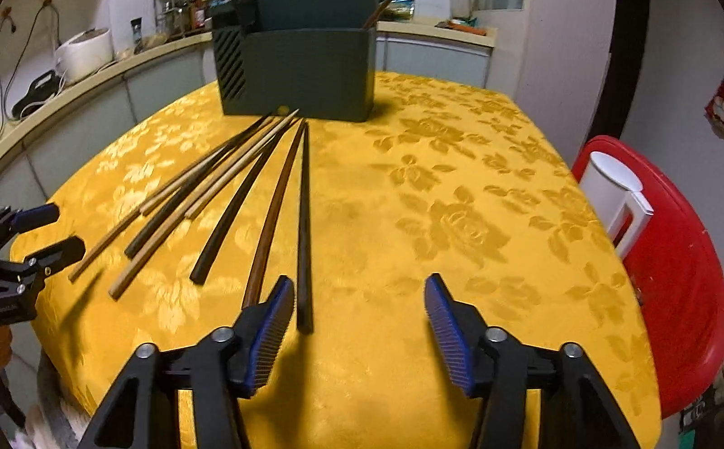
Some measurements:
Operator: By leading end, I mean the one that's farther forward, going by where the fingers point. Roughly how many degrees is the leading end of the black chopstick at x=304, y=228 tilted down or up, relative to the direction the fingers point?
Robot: 26° up
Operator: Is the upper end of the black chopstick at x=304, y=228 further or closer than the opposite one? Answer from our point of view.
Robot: further
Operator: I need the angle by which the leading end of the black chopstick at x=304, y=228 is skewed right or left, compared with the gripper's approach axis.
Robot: 9° left
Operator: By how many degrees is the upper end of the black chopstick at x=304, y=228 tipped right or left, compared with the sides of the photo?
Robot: 0°
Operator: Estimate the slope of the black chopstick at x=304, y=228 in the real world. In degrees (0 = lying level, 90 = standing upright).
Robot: 1°
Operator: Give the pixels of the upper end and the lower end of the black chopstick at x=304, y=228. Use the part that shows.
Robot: x=307, y=123 and x=306, y=334
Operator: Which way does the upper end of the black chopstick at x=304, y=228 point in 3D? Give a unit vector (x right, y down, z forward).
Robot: x=-0.15, y=-0.68, z=0.72
